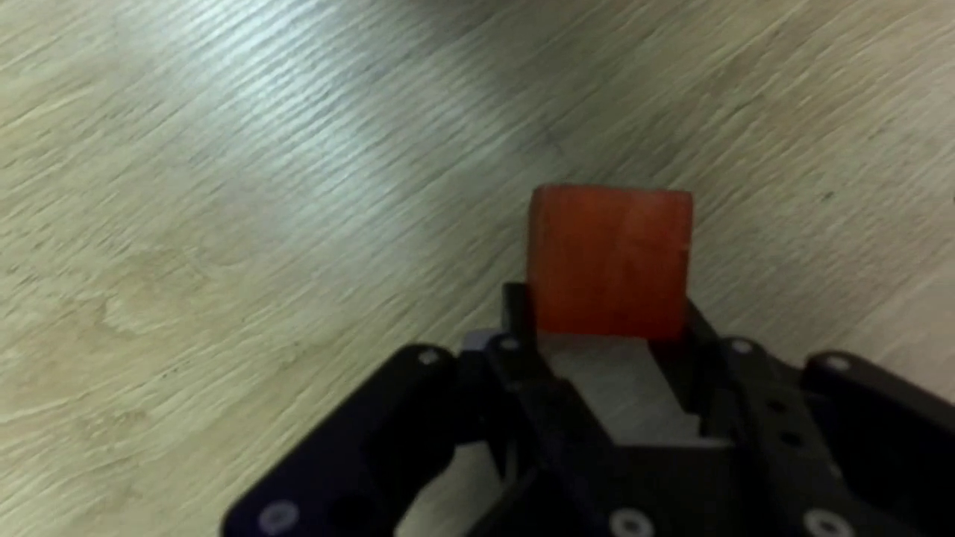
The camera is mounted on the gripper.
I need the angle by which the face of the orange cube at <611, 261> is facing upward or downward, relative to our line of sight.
3 deg down
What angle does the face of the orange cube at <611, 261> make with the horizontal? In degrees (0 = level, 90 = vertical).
11 deg
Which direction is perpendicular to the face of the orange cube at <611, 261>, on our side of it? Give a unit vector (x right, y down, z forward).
x=-0.11, y=0.06, z=-0.99
